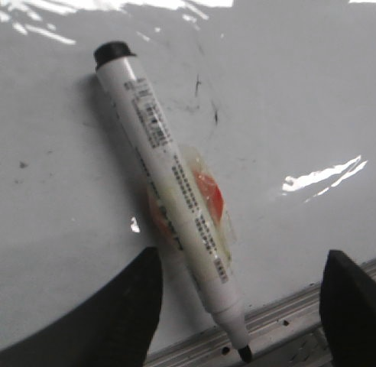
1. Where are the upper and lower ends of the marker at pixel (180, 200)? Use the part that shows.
(108, 42) and (251, 360)
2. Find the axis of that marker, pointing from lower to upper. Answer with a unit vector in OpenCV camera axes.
x=-0.40, y=-0.91, z=-0.12
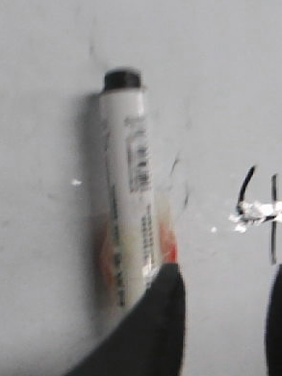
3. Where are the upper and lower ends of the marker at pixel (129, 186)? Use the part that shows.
(116, 68) and (142, 306)
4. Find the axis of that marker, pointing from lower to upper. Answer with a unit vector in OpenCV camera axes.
x=-0.11, y=-0.99, z=-0.12
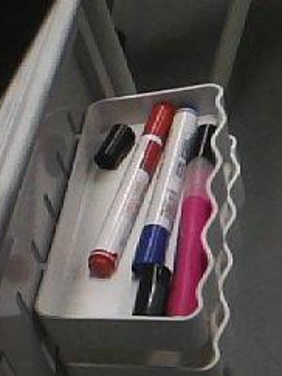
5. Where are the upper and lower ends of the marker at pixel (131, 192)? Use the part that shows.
(168, 104) and (95, 277)
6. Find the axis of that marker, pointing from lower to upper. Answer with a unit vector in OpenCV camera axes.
x=0.25, y=-0.67, z=0.70
